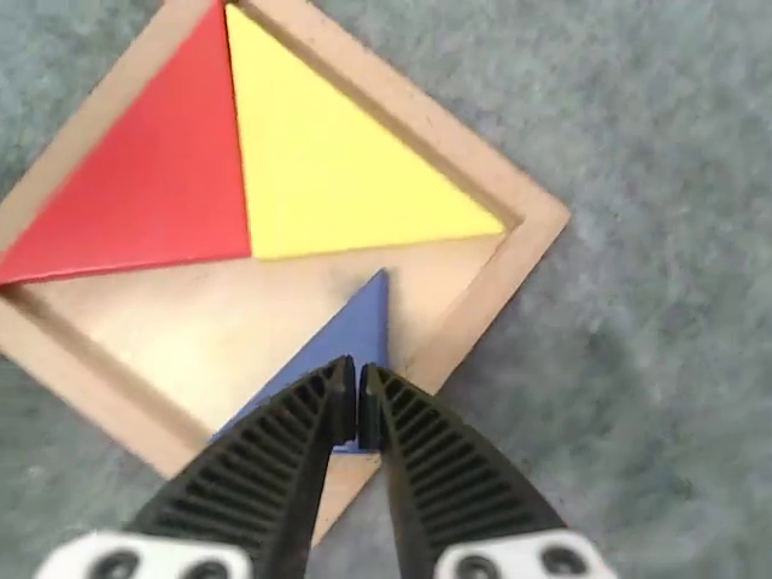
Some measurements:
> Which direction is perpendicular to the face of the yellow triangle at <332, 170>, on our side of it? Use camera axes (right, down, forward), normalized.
(0.06, -0.01, -1.00)
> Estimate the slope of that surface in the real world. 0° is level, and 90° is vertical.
1 degree
